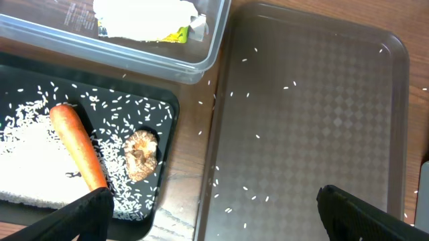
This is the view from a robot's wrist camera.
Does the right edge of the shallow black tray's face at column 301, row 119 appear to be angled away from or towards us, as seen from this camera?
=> away
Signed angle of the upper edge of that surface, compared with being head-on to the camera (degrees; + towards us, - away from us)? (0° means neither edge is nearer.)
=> -7
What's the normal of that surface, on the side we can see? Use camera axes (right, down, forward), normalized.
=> [0.10, -0.11, -0.99]
